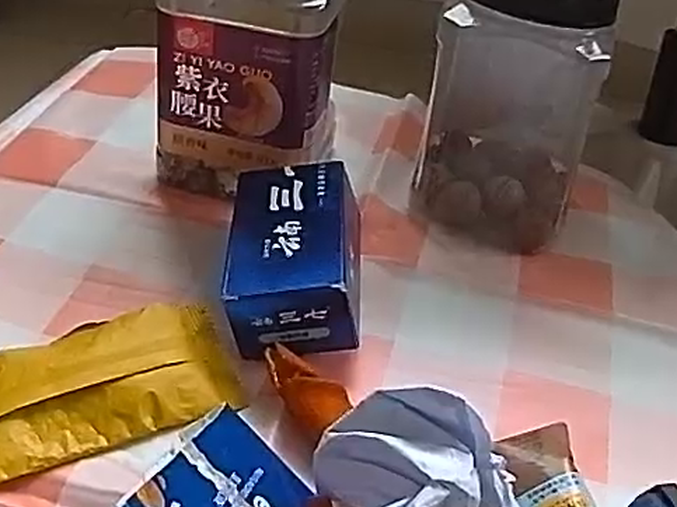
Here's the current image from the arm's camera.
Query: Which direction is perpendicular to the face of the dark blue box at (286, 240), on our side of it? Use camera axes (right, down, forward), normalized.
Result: x=-0.11, y=-0.79, z=-0.61
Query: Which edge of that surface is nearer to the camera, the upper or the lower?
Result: The lower edge.
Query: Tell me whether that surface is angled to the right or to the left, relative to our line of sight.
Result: To the left.
